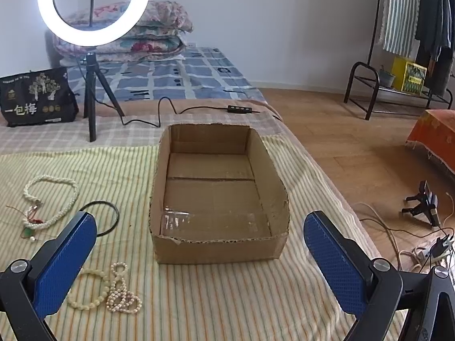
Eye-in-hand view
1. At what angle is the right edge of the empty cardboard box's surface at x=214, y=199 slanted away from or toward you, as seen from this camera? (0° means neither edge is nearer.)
6° away.
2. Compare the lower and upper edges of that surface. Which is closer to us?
Lower.
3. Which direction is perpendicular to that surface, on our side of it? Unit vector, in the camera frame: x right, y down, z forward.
(0.10, -0.79, -0.61)
